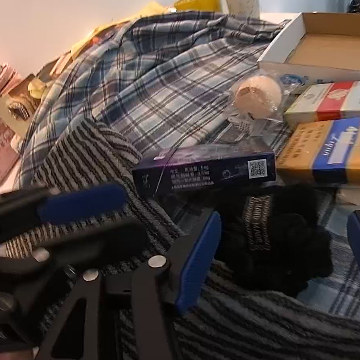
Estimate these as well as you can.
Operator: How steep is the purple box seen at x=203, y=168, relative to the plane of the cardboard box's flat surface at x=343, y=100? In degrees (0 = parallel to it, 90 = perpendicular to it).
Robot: 18 deg
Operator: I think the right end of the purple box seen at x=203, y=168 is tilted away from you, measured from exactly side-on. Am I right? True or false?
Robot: false
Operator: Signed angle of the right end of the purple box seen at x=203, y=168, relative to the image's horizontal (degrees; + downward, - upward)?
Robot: -6
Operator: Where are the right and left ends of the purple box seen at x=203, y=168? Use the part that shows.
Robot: x=275, y=160 and x=132, y=175
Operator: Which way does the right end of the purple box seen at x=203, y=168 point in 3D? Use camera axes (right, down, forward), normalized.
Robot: x=0.95, y=-0.09, z=-0.30
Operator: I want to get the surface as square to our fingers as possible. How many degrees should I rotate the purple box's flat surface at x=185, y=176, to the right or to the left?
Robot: turn it left by 7 deg
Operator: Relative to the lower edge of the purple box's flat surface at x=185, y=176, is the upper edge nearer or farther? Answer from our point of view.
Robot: nearer
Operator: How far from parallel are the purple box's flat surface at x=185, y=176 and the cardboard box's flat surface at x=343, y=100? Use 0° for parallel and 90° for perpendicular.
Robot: 64 deg
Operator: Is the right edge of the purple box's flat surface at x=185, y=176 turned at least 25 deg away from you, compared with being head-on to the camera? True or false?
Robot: false
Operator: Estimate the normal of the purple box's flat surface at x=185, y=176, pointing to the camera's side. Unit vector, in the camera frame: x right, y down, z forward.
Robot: x=-0.28, y=0.21, z=-0.94
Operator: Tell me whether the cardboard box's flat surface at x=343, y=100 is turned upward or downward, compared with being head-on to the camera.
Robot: up
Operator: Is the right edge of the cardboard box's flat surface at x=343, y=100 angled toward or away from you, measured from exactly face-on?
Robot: toward
